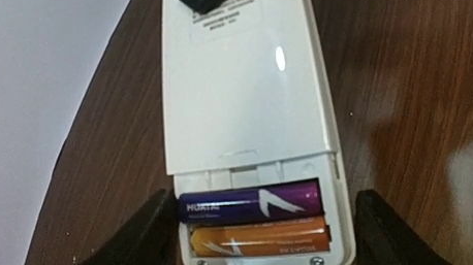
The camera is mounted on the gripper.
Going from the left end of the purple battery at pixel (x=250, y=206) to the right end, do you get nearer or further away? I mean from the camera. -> Nearer
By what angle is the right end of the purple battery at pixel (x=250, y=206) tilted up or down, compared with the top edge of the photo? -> Up by 6°
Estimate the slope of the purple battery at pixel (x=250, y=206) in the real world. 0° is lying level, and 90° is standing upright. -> 10°
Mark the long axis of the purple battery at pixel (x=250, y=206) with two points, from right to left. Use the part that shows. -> (x=320, y=197) and (x=178, y=210)
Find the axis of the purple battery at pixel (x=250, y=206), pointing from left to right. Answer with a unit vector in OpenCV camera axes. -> [0.89, -0.17, -0.42]
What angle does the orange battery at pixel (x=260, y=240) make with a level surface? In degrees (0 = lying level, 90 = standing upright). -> 8°
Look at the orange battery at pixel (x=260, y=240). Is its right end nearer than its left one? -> Yes
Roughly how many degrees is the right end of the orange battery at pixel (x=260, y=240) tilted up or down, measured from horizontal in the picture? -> Up by 3°
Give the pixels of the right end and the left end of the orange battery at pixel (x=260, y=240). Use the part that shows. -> (x=329, y=234) and (x=191, y=241)
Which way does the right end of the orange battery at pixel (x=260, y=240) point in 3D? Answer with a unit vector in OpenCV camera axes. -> [0.87, -0.17, -0.45]
